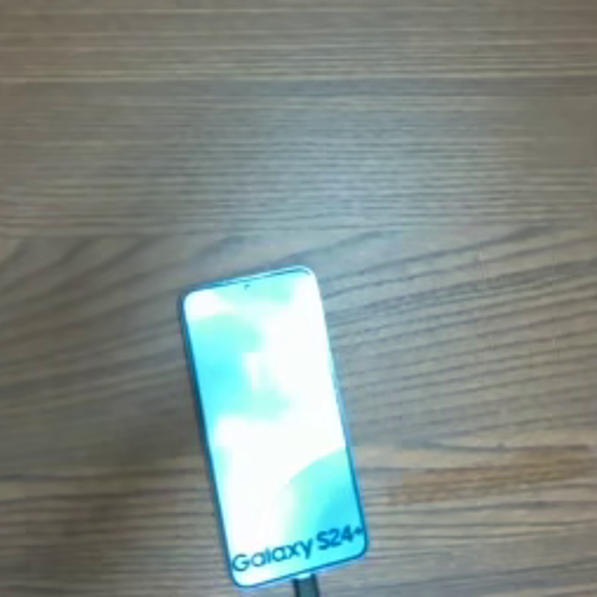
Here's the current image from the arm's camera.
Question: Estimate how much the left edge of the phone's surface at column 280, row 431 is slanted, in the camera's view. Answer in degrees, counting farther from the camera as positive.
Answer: -5

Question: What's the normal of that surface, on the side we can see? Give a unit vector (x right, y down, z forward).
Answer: x=0.11, y=-0.03, z=-0.99

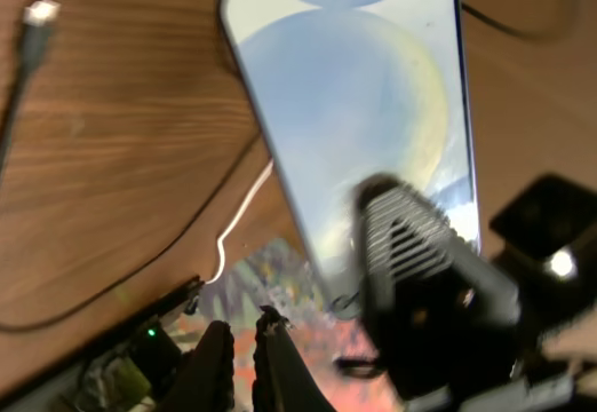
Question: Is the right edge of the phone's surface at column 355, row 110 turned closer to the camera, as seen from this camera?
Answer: no

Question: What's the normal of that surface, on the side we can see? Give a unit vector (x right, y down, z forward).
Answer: x=0.41, y=0.30, z=-0.86

